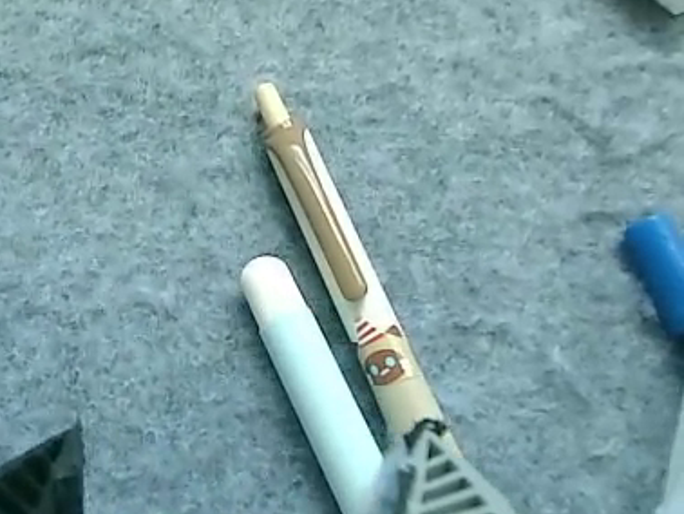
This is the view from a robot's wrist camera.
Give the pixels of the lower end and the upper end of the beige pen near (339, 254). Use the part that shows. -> (415, 428) and (265, 82)
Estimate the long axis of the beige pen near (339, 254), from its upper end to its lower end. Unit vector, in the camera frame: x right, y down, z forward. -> (0.38, 0.88, -0.28)
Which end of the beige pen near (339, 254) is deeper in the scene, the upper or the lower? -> the upper end
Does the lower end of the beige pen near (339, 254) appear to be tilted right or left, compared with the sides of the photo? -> right
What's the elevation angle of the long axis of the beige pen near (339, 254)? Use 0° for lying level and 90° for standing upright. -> 1 deg
